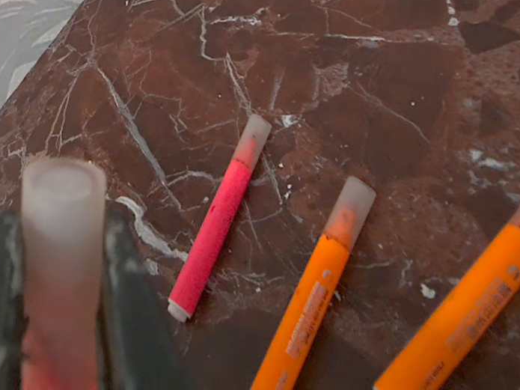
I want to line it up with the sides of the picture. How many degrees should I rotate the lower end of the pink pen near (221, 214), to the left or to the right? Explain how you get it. Ends: lower (175, 318); upper (262, 118)
Result: Turn it 24° right
